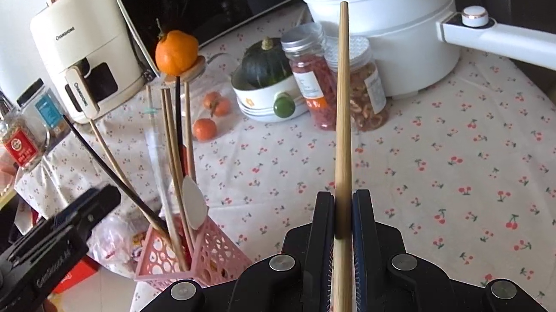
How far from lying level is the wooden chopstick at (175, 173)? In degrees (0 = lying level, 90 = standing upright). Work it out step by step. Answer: Ends: lower (193, 257); upper (166, 88)
Axis, upper to lower (right, down, forward): x=0.03, y=0.94, z=0.34
Up: x=-0.41, y=-0.69, z=-0.60
Result: 60°.
